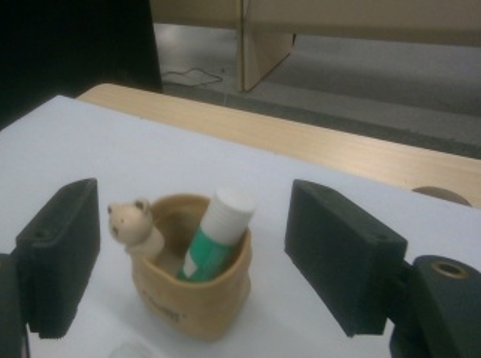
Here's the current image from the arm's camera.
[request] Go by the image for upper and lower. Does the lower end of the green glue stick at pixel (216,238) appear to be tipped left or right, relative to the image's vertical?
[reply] left
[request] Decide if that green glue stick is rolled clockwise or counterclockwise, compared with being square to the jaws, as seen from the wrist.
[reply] clockwise
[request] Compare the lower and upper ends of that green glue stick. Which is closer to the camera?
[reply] upper
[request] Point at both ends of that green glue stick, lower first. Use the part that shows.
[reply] (190,285) and (240,192)
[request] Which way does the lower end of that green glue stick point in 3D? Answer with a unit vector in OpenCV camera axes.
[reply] (-0.43, 0.85, 0.31)
